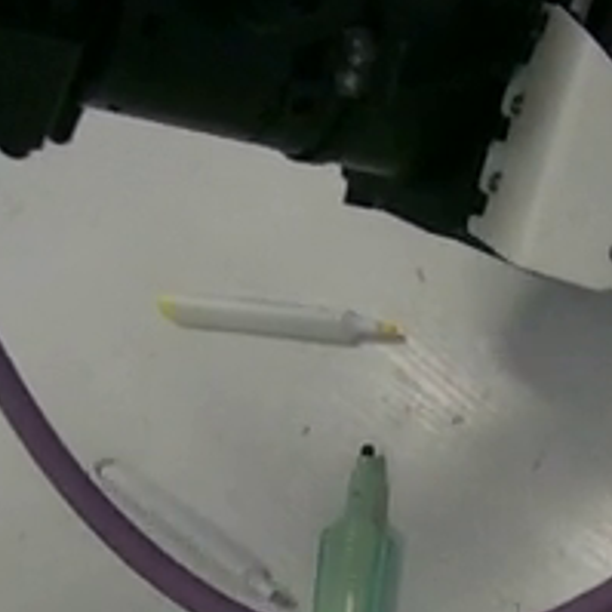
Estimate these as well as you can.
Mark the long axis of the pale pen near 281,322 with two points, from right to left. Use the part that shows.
404,335 and 157,309

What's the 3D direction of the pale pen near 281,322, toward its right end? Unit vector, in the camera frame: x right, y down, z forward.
[0.86, 0.08, -0.50]

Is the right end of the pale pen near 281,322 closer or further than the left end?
closer

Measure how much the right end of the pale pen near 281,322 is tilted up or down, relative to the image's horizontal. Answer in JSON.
{"direction": "down", "degrees": 6}

